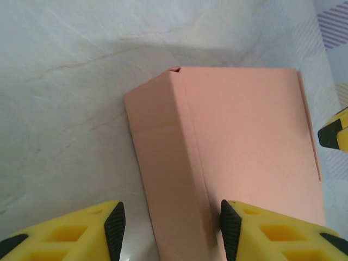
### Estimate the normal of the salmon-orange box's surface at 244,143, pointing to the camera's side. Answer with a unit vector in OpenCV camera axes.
[0.65, -0.13, -0.75]

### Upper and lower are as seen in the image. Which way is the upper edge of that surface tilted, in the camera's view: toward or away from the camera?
Away from the camera

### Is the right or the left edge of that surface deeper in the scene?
The right edge

